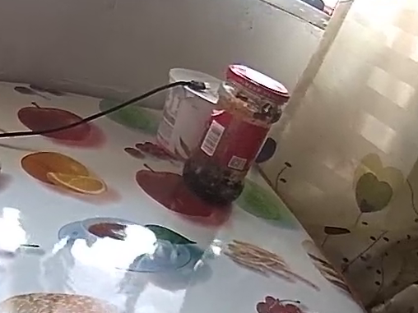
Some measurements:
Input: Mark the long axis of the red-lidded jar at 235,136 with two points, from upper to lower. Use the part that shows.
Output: 265,73 and 204,200
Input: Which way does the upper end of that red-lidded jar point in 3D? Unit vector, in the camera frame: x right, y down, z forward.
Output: (0.40, -0.85, -0.35)
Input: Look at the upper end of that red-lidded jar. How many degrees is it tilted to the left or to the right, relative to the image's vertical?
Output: 26° right.
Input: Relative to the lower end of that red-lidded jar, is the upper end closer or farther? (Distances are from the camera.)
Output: Closer.
